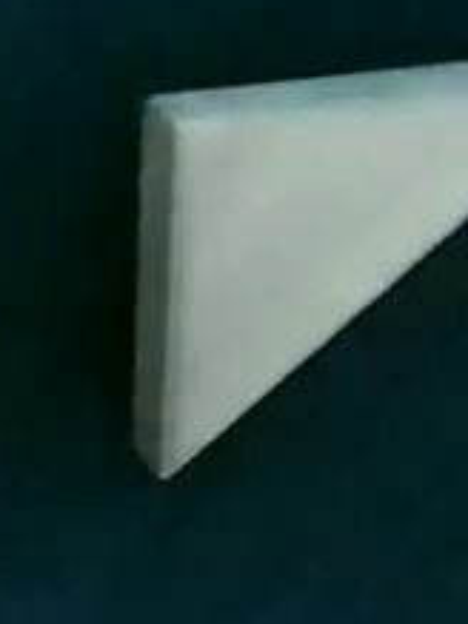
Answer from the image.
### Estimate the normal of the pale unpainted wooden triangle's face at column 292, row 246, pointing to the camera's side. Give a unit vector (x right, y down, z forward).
[0.38, 0.47, -0.80]

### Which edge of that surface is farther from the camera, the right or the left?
the right edge

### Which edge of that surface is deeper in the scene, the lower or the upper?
the lower edge

